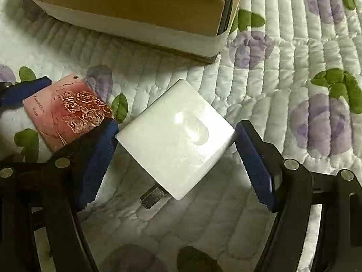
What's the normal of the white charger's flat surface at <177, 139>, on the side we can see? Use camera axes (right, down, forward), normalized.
(0.14, -0.08, -0.99)
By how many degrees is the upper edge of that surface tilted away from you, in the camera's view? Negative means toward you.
4
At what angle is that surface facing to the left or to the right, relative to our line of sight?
Right by 7°
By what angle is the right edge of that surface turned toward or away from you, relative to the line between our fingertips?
Away by 7°
